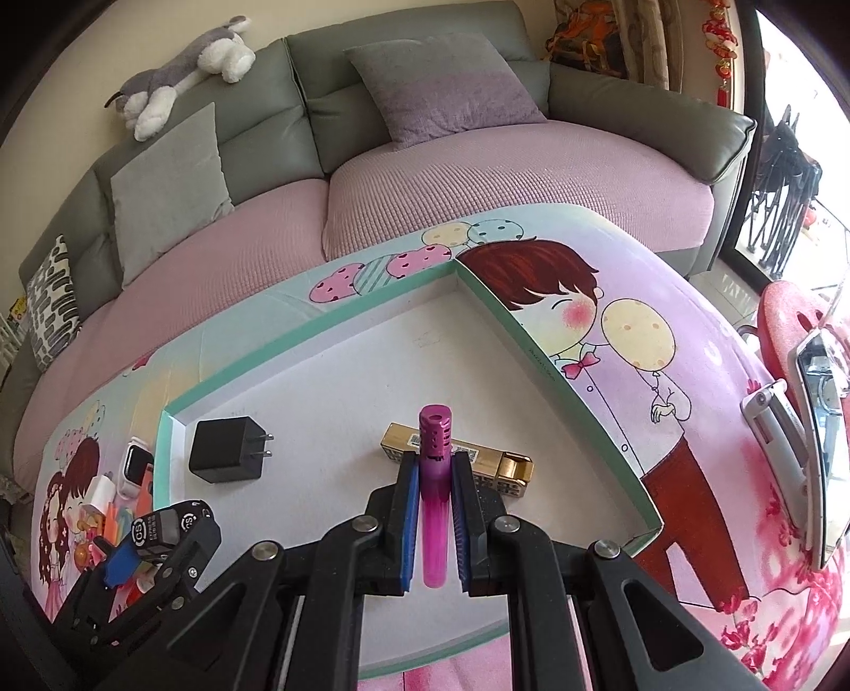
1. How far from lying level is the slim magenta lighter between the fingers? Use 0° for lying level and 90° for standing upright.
50 deg
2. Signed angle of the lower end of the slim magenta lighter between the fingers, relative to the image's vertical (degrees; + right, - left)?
0
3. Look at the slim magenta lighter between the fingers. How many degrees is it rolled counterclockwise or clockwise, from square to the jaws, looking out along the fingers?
1 deg counterclockwise
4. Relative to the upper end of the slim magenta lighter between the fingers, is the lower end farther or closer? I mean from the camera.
Farther
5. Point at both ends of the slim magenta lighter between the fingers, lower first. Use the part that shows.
column 436, row 588 and column 435, row 404
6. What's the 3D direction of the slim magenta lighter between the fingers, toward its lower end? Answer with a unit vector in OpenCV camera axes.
[0.02, 0.99, 0.17]
